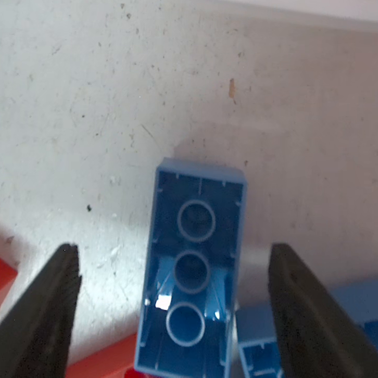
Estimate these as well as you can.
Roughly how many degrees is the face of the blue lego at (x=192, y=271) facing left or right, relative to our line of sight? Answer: 4 deg left
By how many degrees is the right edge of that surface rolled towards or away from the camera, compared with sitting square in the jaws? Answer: 7 deg towards
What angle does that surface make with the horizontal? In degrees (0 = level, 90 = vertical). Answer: 3 deg
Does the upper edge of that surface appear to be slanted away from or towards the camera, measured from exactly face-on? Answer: towards
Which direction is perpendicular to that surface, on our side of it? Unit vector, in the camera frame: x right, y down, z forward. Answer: (-0.07, 0.29, -0.95)
